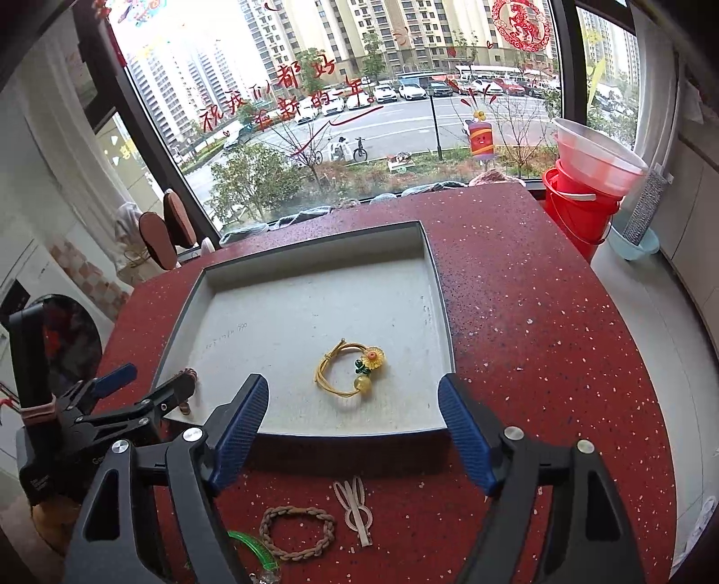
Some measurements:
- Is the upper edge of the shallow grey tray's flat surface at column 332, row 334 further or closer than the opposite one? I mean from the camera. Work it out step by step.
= Normal (right, down, forward): [-0.23, -0.65, -0.72]
Result: Further.
